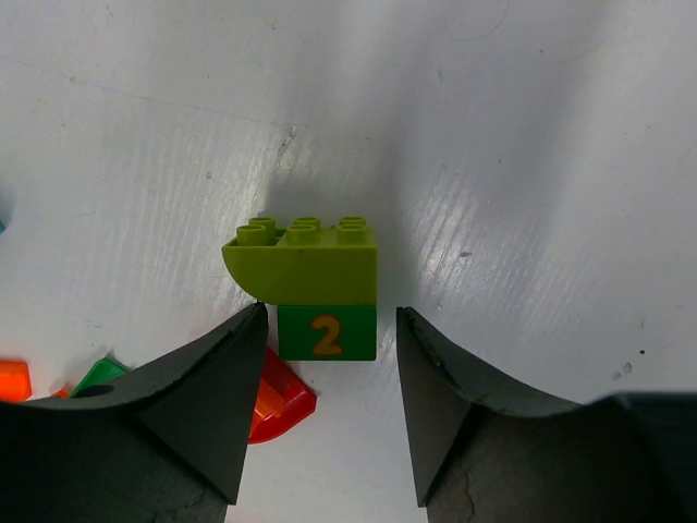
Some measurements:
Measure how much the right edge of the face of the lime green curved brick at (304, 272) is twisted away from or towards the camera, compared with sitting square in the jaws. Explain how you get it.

Normal (right, down, forward): x=-0.04, y=0.38, z=-0.92
Line between the fingertips: x=1.00, y=0.01, z=0.00
Result: 2 degrees towards the camera.

